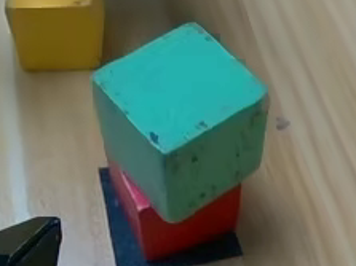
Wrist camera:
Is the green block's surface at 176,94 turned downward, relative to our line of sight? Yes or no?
No
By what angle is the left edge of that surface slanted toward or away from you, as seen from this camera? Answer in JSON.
{"direction": "away", "degrees": 7}
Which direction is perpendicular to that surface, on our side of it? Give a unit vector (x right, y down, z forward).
(-0.08, -0.64, -0.76)
